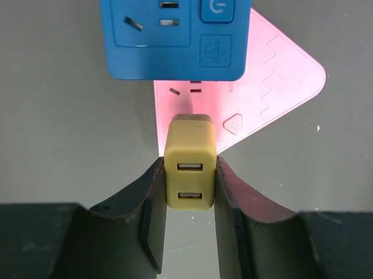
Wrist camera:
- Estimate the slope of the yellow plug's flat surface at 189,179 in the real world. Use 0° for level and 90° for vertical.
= 9 deg
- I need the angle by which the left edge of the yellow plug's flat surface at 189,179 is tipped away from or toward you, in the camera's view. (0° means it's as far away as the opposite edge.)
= 1 deg toward me
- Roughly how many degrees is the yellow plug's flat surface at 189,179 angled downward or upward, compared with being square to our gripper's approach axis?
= 28 deg upward
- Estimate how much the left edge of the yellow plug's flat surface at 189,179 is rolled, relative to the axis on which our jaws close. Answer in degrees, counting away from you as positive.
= -1
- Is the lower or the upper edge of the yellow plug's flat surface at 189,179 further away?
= The lower edge
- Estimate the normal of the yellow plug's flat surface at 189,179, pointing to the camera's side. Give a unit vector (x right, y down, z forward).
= x=0.00, y=0.40, z=-0.91
